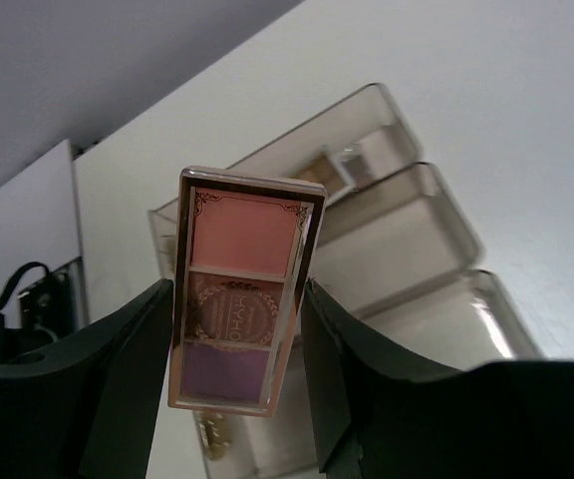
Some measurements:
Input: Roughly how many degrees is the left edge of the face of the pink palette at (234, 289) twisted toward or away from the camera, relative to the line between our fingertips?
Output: 0°
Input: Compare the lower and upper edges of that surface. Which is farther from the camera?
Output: lower
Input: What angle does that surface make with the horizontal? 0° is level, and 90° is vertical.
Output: 48°
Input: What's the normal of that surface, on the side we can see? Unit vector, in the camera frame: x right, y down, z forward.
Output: (0.06, 0.42, -0.91)
